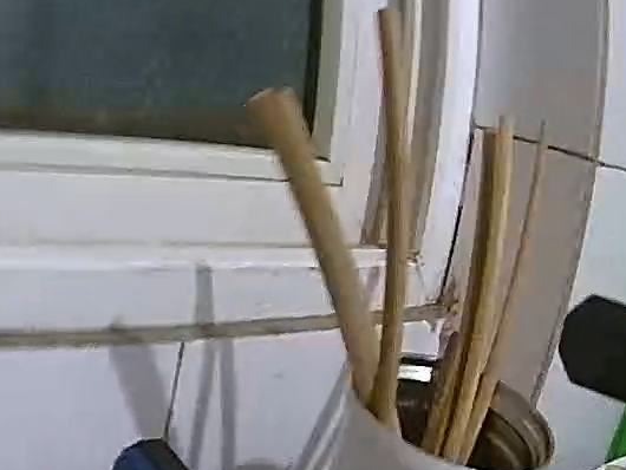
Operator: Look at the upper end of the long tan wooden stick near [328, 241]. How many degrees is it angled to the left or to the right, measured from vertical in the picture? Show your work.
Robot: Ends: upper [268, 89]; lower [373, 399]
Result: 19° left.
